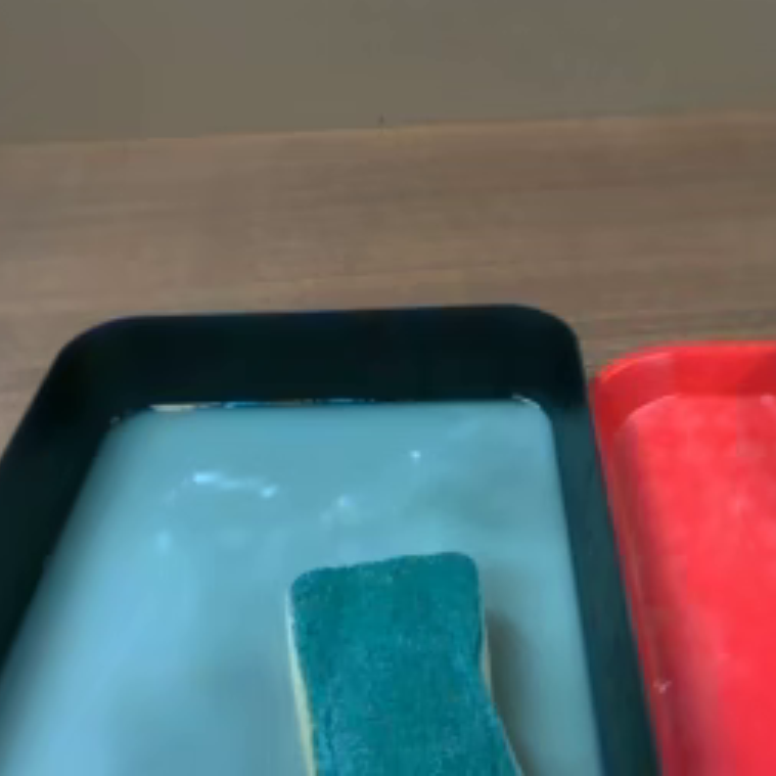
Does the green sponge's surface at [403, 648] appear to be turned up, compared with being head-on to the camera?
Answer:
yes
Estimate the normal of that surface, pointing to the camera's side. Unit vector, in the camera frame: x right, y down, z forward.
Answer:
(-0.08, -0.76, -0.65)
